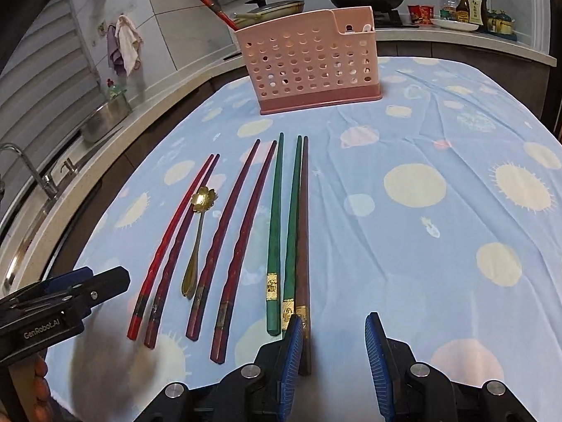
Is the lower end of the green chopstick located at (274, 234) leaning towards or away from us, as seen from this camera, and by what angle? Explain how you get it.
Ends: lower (273, 335); upper (282, 132)
Axis, upper to lower (right, down, forward): [-0.02, 0.68, -0.73]
Result: 51° towards
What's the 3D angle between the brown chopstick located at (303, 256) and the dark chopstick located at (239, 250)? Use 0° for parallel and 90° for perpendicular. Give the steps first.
Ends: upper (305, 136); lower (305, 375)
Axis, lower to upper (right, down, forward): [0.06, -0.68, 0.73]
Other ends: upper (275, 140); lower (215, 363)
Other axis, lower to upper: [0.14, -0.70, 0.70]
Result: 5°
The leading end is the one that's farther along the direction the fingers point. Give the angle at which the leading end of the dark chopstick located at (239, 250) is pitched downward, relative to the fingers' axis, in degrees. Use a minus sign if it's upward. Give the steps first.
Ends: upper (275, 140); lower (215, 363)
Axis, lower to upper (right, down, forward): [0.14, -0.70, 0.70]
Fingers: [0.20, -0.07, 0.98]
Result: -40
